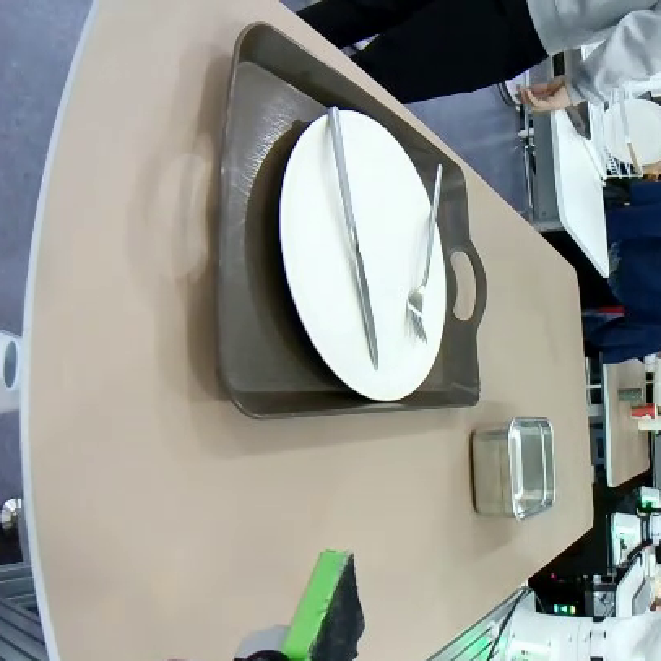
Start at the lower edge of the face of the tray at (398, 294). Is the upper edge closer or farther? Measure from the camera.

Farther

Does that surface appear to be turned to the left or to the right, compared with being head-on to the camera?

Right

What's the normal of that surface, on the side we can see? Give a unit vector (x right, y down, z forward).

(0.73, -0.13, -0.67)

